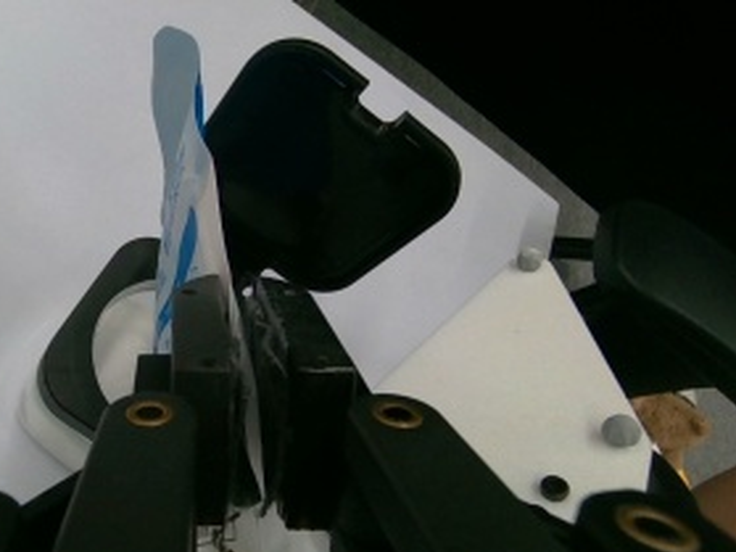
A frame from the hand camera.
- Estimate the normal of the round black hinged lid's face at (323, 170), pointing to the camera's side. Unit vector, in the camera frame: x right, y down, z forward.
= (-0.16, 0.62, -0.76)
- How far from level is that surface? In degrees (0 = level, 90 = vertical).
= 79 deg
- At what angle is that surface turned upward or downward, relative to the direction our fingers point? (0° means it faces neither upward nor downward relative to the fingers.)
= Down by 28 deg
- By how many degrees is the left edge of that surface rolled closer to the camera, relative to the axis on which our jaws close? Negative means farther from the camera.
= -22
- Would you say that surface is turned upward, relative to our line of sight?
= No
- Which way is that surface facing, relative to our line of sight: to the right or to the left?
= Left
